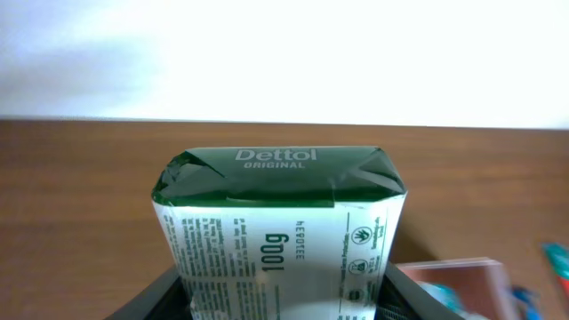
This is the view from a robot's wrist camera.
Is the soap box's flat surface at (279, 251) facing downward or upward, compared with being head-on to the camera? Down
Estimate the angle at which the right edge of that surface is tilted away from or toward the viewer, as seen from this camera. Toward by 1 degree
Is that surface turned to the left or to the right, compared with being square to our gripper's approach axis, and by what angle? 0 degrees
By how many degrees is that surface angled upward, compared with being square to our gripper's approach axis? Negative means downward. -1
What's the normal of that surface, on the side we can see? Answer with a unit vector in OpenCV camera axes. x=-0.01, y=0.45, z=-0.89
